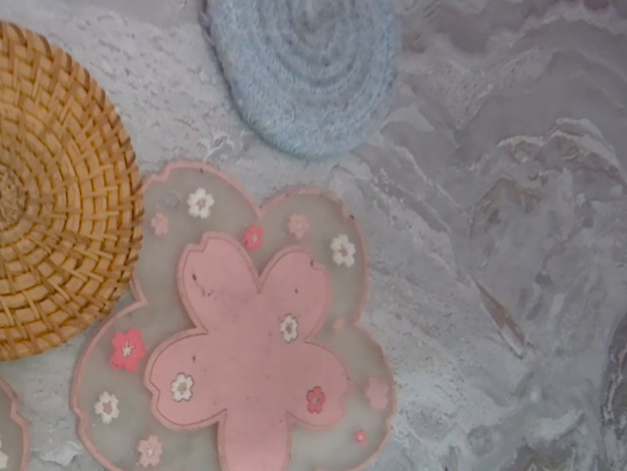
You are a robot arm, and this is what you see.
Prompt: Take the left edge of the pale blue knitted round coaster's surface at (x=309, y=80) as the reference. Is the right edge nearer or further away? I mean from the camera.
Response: further away

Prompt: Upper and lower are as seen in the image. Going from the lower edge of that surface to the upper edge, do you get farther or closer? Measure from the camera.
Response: farther

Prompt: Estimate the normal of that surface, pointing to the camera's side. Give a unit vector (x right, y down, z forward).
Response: (0.70, -0.21, -0.68)

